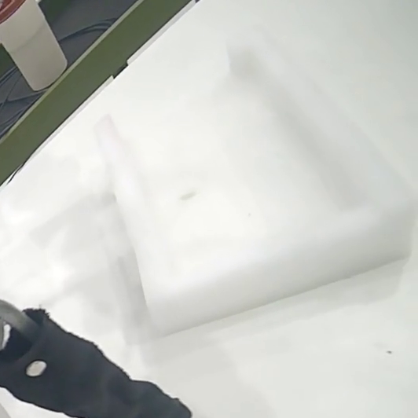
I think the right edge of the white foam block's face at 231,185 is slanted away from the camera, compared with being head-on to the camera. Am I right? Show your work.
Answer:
Normal (right, down, forward): [-0.20, -0.66, -0.72]
Result: no
